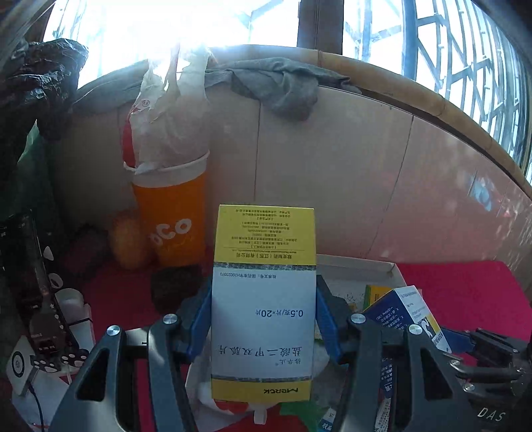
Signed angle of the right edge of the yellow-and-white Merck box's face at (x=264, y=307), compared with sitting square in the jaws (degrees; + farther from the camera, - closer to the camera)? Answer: 2
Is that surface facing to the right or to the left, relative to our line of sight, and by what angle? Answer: to the right by 3°
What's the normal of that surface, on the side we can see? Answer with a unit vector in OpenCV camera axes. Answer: [0.06, -0.34, -0.94]
